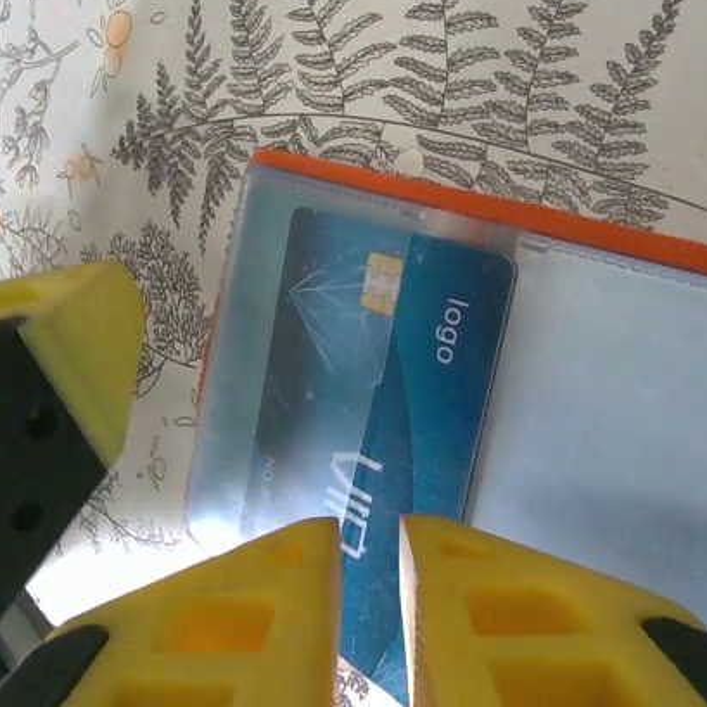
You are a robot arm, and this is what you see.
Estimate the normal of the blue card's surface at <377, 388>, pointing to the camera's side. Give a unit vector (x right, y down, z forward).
x=-0.64, y=0.08, z=-0.76

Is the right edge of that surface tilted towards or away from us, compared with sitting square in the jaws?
Towards us

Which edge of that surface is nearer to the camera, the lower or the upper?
The upper edge

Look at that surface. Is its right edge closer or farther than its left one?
Closer

